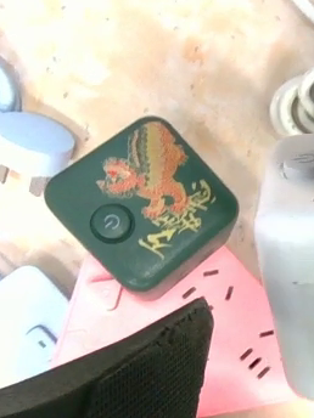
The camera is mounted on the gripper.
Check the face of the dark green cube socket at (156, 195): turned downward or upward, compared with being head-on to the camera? Upward.
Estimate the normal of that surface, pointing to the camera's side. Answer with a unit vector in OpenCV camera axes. [-0.06, -0.23, -0.97]
